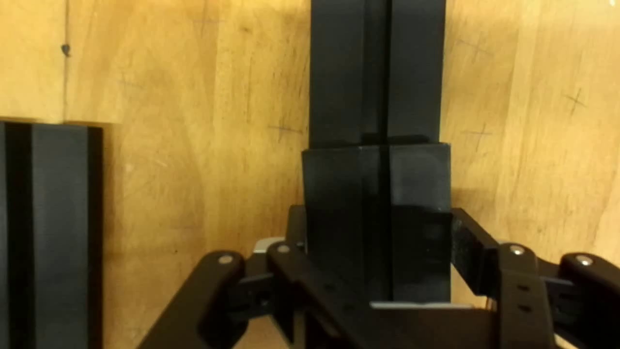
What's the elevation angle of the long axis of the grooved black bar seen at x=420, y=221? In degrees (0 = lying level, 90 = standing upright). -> 0 deg.
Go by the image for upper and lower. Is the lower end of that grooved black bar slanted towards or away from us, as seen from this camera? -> Away.
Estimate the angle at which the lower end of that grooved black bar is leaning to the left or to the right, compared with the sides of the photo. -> 1 deg right.
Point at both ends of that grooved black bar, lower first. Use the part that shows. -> x=422, y=302 and x=418, y=144
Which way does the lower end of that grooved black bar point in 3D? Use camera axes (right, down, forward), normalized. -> x=0.05, y=0.99, z=0.09
